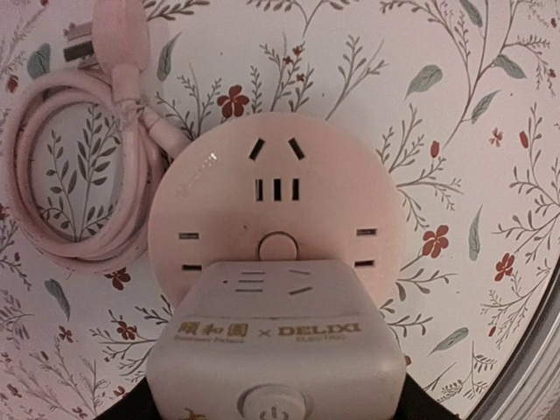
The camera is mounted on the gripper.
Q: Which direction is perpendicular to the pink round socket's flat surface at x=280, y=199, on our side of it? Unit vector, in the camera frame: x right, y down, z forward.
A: (0.02, 0.18, -0.98)
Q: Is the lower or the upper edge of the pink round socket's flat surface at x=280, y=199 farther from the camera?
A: Lower
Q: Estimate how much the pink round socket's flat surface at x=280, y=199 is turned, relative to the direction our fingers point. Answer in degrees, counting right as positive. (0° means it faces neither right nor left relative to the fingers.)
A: 1
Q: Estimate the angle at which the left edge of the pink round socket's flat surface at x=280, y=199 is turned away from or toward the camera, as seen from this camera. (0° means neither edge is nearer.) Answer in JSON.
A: {"direction": "toward", "degrees": 2}
